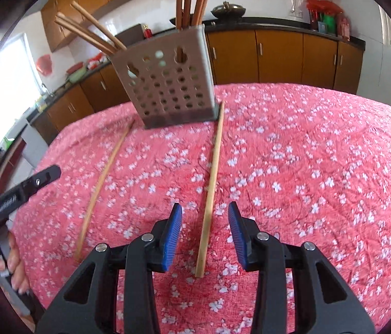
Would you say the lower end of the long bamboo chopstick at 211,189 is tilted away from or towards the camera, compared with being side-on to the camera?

Towards the camera.

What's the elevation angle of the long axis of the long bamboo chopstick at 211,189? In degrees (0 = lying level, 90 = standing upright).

1°.

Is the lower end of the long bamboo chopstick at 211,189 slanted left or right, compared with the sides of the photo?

Left.

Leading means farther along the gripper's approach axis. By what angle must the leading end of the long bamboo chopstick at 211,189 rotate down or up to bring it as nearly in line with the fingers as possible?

Turn it down by 38°.

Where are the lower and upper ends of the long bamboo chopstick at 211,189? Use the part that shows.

198,277 and 223,100

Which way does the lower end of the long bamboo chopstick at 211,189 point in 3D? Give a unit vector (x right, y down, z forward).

[-0.18, 0.79, -0.59]

